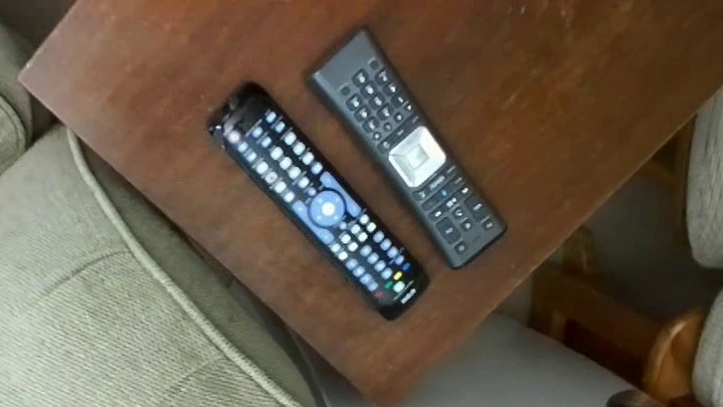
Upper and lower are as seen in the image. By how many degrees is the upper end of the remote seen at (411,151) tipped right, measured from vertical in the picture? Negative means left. -36
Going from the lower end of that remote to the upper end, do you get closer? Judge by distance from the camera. Yes
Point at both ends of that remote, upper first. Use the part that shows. (337,49) and (484,251)
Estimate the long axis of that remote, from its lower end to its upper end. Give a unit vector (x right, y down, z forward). [-0.59, -0.75, -0.30]
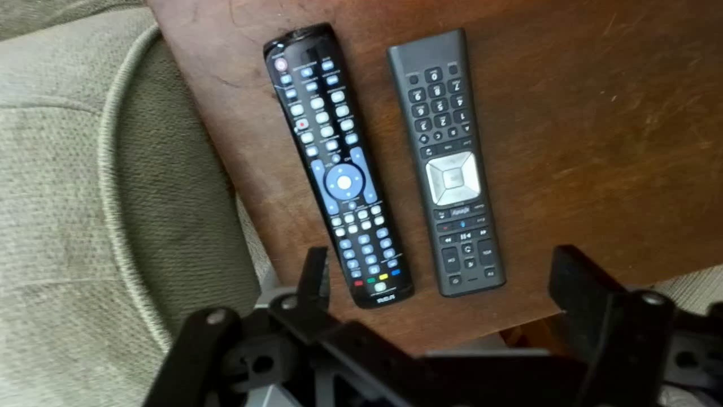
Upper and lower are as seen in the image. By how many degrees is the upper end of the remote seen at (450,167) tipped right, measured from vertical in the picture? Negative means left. -10
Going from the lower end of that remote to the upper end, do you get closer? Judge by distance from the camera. Yes
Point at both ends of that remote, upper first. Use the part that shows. (428,37) and (472,294)
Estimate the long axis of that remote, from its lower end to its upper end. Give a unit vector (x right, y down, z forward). [-0.23, -0.93, -0.29]
